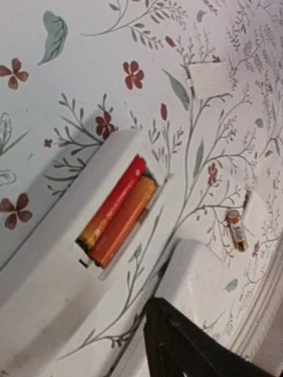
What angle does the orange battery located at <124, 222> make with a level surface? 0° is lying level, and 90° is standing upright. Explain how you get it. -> Ends: lower <95, 262>; upper <152, 179>
Axis, upper to lower (right, down, forward): x=-0.47, y=0.71, z=-0.52
Up: x=0.73, y=0.05, z=-0.68
Result: 2°
